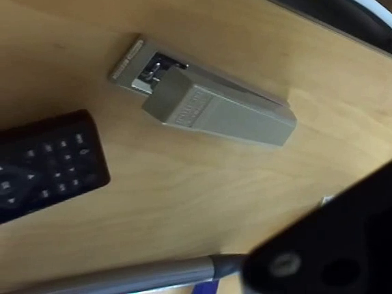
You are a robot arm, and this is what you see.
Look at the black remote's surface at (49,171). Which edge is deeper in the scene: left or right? the right edge
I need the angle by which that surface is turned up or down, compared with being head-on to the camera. 31 degrees down
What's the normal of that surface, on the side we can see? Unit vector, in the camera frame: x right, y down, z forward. [0.41, 0.47, -0.78]
